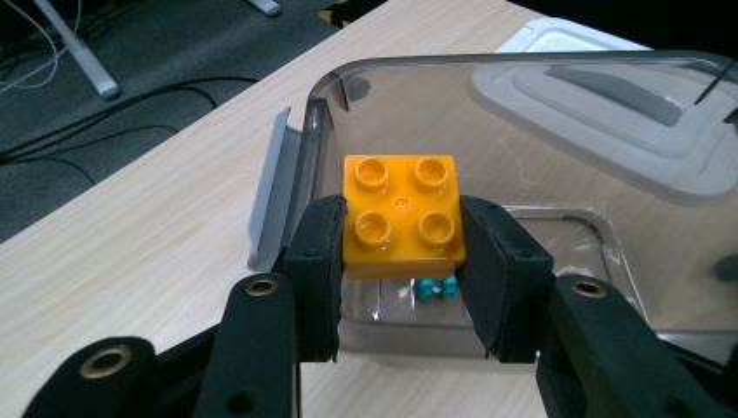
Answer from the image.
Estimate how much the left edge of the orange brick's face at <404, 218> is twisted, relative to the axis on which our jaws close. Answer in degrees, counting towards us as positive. 1
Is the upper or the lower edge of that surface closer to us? lower
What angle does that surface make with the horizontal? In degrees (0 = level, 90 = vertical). 9°
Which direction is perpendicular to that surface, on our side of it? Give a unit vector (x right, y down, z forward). x=0.03, y=-0.43, z=-0.90
